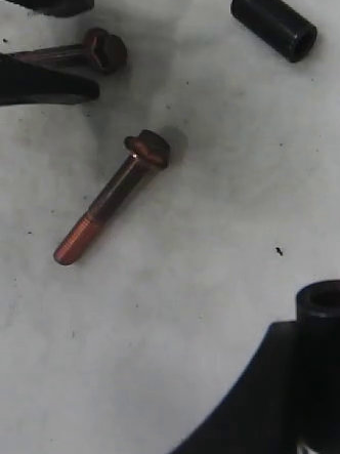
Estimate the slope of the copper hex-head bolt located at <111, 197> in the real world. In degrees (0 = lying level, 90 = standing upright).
5°
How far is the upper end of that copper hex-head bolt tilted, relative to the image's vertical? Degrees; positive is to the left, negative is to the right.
-38
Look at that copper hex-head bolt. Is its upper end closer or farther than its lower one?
closer
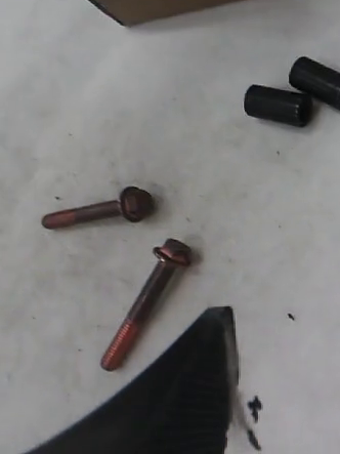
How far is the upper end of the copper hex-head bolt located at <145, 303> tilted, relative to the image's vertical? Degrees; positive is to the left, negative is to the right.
-30
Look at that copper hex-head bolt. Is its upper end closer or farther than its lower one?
closer
